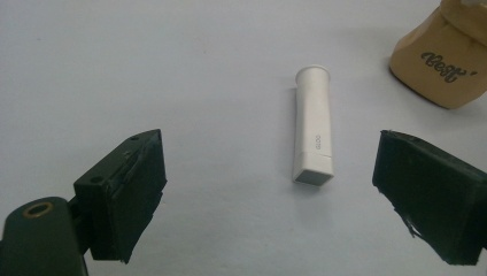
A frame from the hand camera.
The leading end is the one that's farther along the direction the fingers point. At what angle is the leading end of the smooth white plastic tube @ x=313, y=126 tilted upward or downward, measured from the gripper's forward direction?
39 degrees upward.
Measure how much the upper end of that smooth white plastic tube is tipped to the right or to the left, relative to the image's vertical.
1 degree to the left.
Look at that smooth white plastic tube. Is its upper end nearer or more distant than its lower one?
More distant.
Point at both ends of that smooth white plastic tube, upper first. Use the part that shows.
x=312, y=65 and x=313, y=185
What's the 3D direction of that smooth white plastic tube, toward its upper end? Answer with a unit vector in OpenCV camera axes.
(0.15, -0.82, 0.55)
